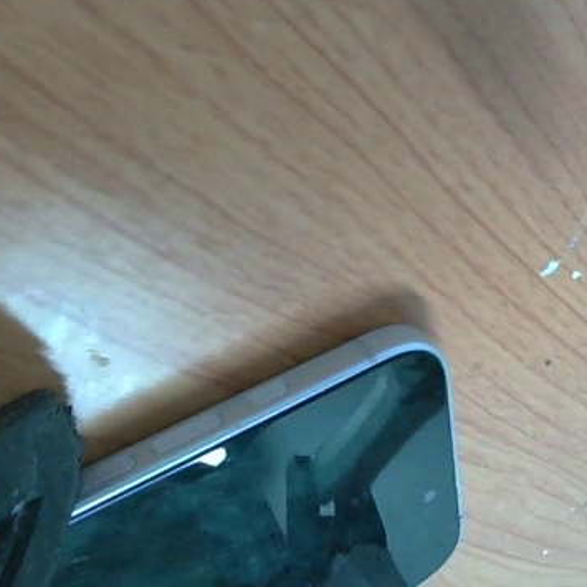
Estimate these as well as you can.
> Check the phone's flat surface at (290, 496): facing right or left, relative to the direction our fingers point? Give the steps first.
Normal (right, down, forward): (0.41, 0.48, -0.77)
Fingers: (0.11, -0.55, 0.83)
Result: right
